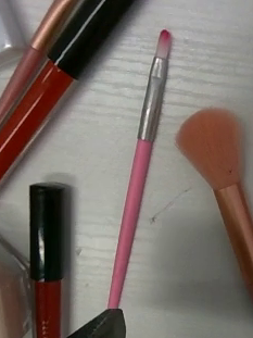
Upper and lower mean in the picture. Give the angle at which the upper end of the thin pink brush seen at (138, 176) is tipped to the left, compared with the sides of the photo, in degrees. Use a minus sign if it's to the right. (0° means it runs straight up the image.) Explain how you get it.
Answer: Ends: upper (167, 30); lower (112, 308)
Result: -11
